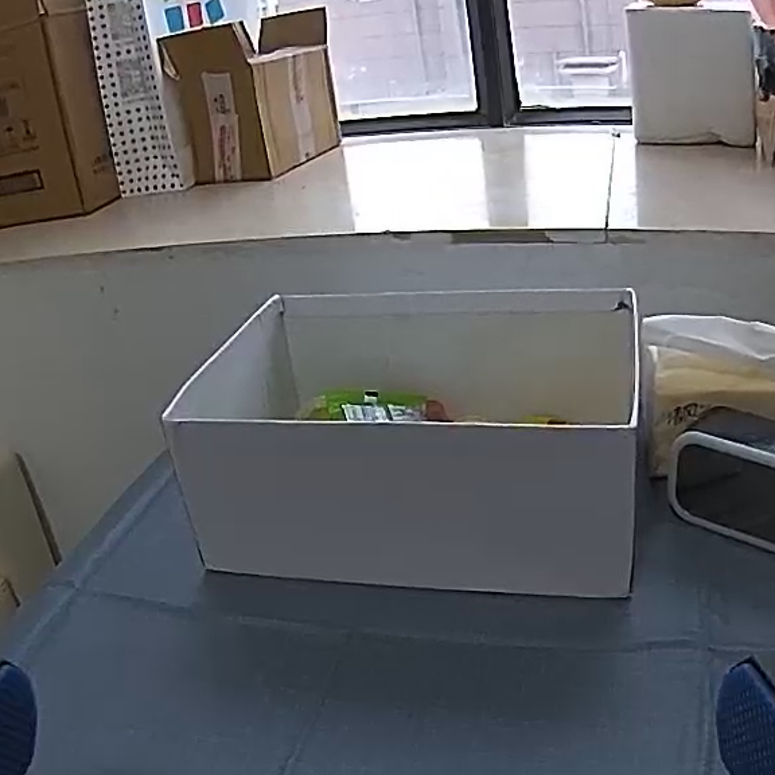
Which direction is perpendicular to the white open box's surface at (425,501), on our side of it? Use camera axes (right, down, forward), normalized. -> [-0.24, 0.46, -0.85]
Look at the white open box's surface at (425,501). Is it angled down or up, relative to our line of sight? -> Down
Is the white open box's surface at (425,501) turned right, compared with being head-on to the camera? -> No
